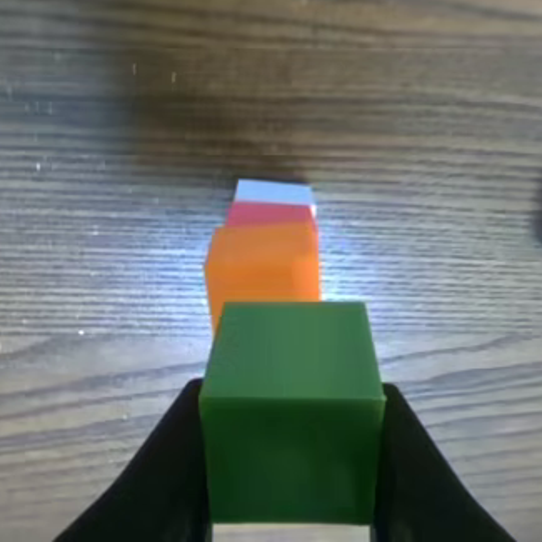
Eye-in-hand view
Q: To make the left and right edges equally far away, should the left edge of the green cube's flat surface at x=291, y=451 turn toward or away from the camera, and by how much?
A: 0 deg.
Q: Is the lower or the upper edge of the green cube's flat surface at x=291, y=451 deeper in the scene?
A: The lower edge.
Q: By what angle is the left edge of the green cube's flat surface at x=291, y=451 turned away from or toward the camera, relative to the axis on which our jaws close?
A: 0 deg.
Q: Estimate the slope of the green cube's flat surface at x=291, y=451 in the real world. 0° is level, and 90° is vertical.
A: 6 deg.
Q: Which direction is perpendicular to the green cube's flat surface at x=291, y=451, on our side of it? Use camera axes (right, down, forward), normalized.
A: x=-0.04, y=0.27, z=-0.96
